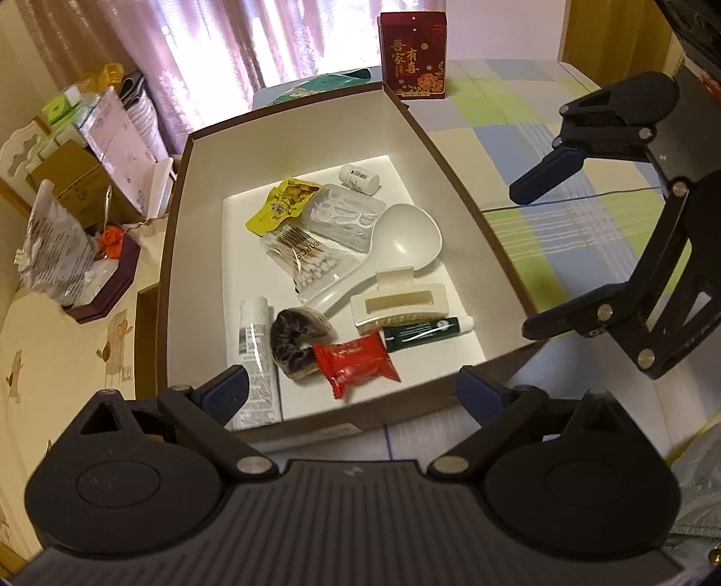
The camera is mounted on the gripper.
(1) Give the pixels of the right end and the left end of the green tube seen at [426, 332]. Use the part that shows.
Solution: [468, 323] and [384, 341]
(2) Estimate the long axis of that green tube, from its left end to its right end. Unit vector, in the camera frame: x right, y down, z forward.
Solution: [0.97, -0.20, -0.16]
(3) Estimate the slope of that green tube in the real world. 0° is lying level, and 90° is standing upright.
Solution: 8 degrees.
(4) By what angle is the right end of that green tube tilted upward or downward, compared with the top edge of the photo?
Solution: Upward by 12 degrees.
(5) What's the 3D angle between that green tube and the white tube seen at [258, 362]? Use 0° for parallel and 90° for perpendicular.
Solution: 87 degrees.
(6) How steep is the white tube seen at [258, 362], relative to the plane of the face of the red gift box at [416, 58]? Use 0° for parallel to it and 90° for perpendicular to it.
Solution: 74 degrees.
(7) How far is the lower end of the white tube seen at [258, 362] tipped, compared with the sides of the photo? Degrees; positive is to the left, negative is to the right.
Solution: -7
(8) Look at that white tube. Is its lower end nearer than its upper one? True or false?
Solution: True.
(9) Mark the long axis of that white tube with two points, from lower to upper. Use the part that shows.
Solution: [268, 428] and [250, 296]
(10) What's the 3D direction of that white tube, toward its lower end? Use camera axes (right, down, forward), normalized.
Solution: [0.20, 0.92, -0.33]
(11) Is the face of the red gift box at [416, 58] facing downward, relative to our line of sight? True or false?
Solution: True.
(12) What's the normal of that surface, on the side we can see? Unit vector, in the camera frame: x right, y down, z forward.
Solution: [0.00, 0.87, -0.50]
